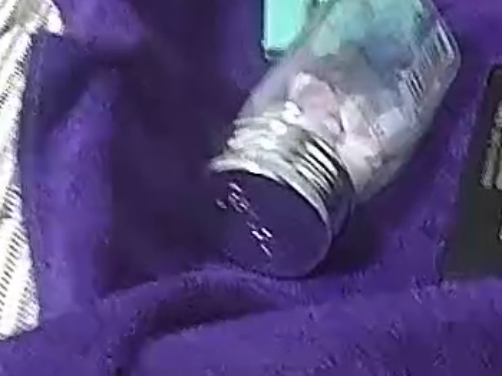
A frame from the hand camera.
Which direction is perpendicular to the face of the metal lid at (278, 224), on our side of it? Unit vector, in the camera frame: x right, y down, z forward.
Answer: [-0.35, 0.63, -0.69]
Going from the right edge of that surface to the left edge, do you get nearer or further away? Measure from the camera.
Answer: Further away.
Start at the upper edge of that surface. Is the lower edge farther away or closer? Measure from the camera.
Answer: Farther away.
